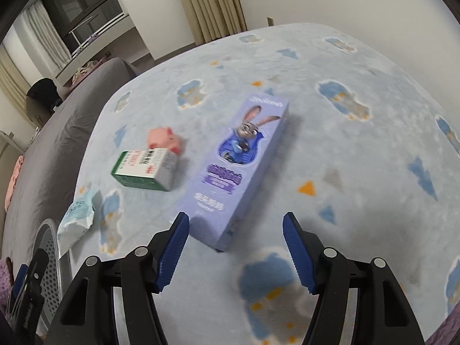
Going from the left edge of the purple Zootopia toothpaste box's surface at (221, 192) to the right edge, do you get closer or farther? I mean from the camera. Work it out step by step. Normal (right, down, forward): x=-0.23, y=-0.40, z=-0.88
Result: closer
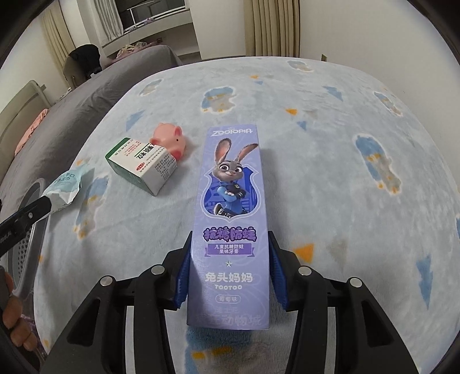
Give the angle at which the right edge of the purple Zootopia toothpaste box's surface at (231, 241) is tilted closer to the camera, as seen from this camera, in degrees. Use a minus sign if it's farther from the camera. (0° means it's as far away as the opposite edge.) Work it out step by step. Normal (right, down, forward): x=-0.11, y=-0.56, z=-0.82
Result: 6
